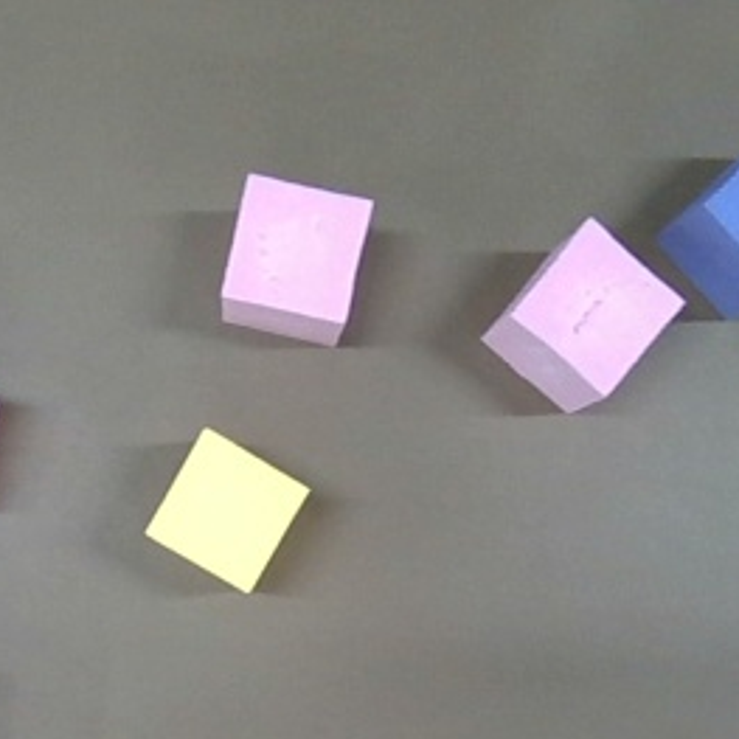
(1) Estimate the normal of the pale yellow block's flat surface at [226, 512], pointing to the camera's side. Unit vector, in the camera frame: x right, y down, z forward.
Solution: x=0.14, y=-0.18, z=-0.97
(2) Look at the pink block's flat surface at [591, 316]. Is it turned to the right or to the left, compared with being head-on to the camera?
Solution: right
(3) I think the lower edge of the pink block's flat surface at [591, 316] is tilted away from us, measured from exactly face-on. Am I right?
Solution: no
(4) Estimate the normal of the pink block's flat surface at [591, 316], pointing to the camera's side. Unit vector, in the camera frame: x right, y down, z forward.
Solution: x=0.14, y=-0.16, z=-0.98
